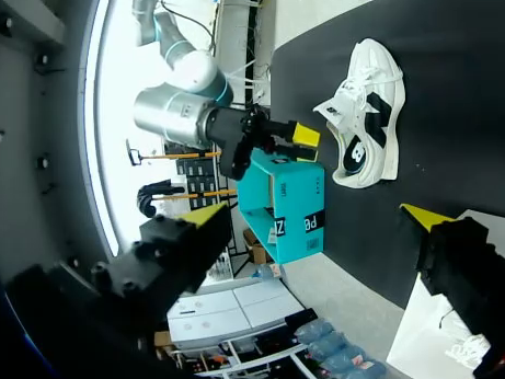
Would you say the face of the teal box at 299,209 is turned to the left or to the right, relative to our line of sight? To the right.
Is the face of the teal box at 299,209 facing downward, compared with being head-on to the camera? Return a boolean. True
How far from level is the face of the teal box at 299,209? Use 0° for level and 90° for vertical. 90°.
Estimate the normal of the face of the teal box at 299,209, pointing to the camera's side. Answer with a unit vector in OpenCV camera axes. x=0.32, y=0.30, z=-0.90
